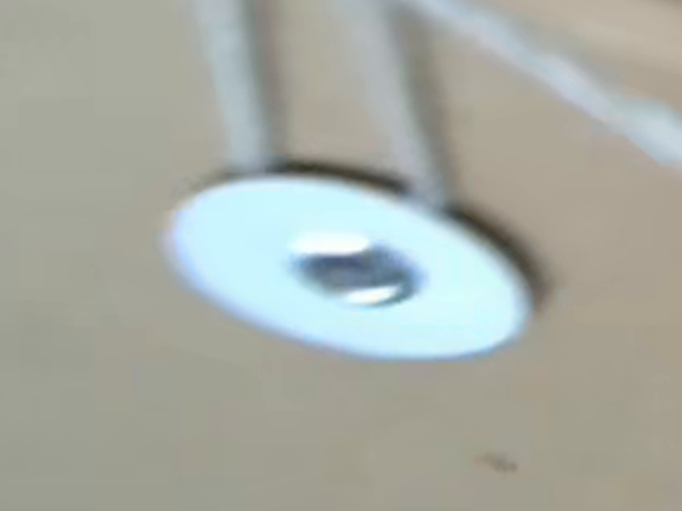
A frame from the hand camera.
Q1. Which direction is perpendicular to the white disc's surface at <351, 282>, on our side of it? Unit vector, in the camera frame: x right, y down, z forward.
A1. x=-0.38, y=0.86, z=-0.33

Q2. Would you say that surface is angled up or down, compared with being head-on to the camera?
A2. Down

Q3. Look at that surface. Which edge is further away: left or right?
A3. The left edge

